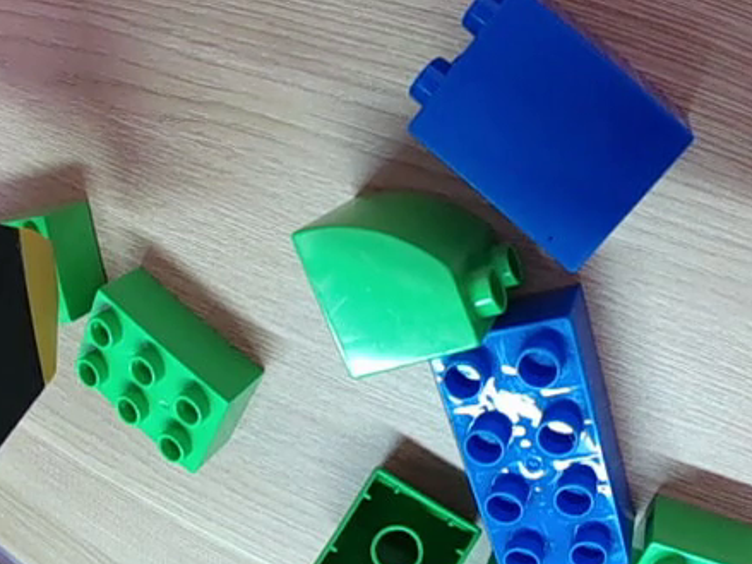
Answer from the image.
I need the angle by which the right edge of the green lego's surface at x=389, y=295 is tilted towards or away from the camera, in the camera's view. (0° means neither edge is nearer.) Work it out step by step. Normal (right, down, forward): (-0.37, 0.32, -0.87)
Result: 22 deg towards
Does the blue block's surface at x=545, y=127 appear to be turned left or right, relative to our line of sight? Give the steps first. Normal (right, down, forward): (-0.37, 0.33, -0.87)
Result: left
